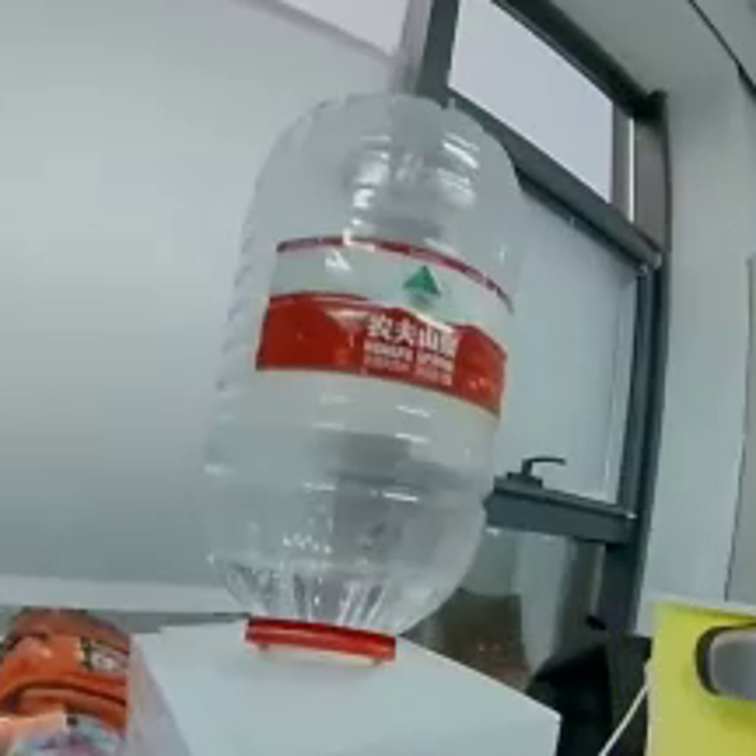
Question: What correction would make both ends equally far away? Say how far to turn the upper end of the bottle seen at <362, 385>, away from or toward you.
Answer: turn it toward me by 16°

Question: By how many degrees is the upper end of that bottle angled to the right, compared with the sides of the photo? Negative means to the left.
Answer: 8

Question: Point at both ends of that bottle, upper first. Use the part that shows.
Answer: <405, 95> and <327, 653>

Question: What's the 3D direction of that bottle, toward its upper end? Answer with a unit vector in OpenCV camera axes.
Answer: x=0.13, y=-0.97, z=0.22

